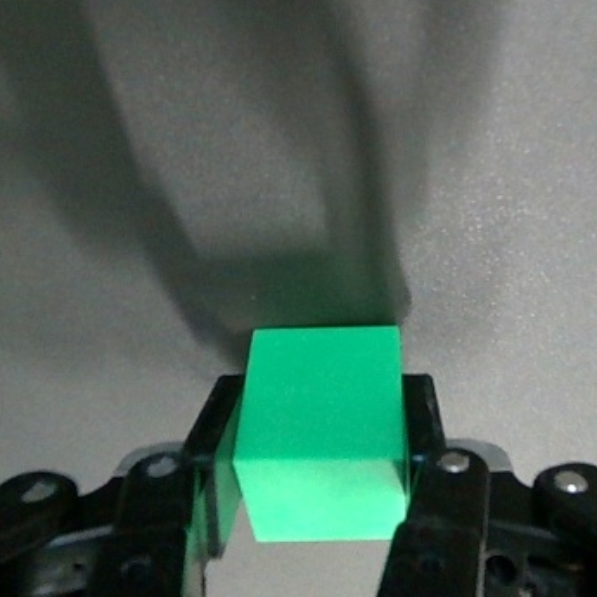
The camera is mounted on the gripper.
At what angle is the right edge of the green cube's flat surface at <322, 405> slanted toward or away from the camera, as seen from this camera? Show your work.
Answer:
Normal (right, down, forward): x=-0.07, y=-0.67, z=-0.74
Result: toward by 3°
